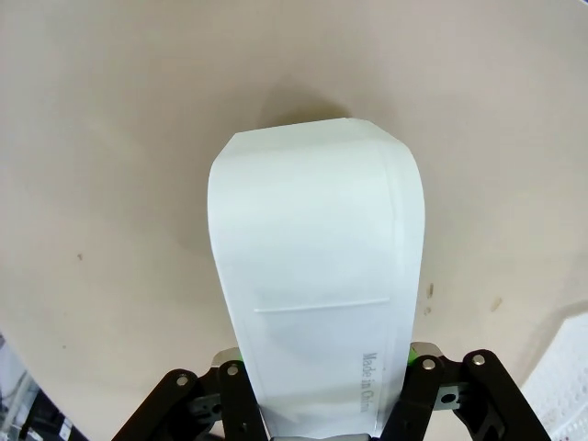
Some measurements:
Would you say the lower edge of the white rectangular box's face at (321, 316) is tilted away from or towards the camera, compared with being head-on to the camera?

Away.

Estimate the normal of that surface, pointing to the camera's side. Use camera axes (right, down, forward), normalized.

(0.01, 0.39, -0.92)

